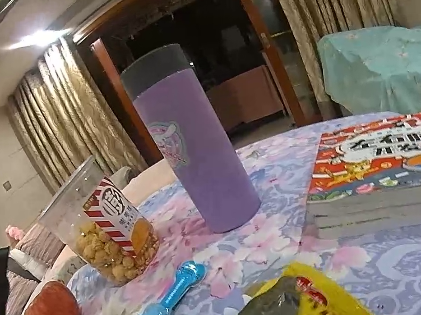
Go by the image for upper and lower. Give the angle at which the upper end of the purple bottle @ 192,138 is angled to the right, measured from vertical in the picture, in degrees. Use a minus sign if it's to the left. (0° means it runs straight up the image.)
-30
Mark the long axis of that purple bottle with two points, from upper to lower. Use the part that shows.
145,55 and 242,224
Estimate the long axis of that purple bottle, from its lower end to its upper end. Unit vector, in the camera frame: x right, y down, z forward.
x=-0.49, y=-0.85, z=-0.18
